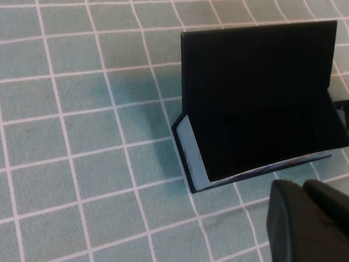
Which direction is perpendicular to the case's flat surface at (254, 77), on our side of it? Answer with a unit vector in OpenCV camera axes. [0.37, 0.42, -0.83]
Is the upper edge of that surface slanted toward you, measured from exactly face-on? yes
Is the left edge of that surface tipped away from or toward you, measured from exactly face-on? toward
